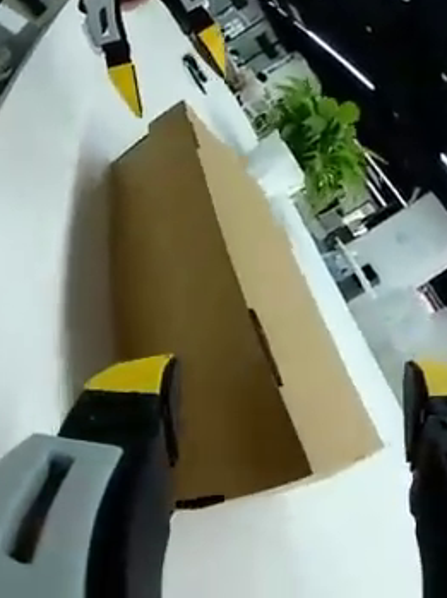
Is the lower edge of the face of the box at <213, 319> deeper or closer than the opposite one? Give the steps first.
Normal (right, down, forward): x=-0.61, y=-0.29, z=-0.74
Result: closer
